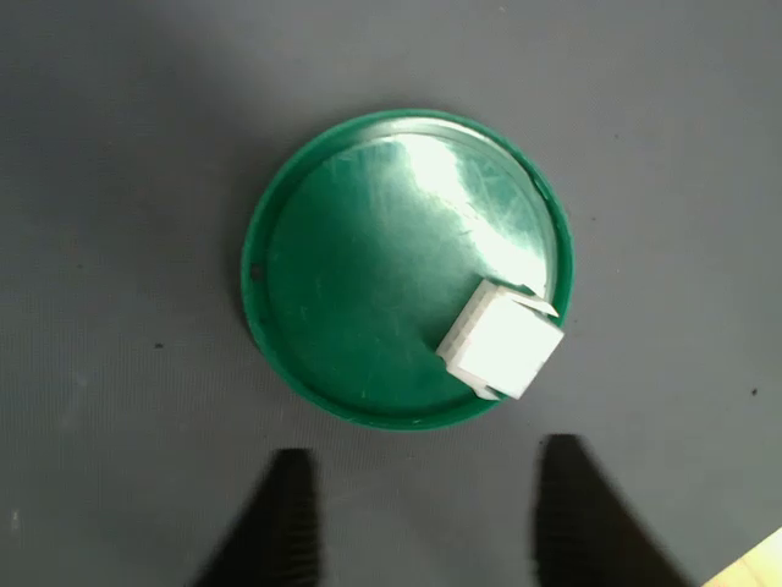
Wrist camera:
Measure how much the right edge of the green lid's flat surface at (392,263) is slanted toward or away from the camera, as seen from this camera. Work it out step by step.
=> Normal (right, down, forward): [0.08, 0.26, -0.96]
Result: 5 deg away
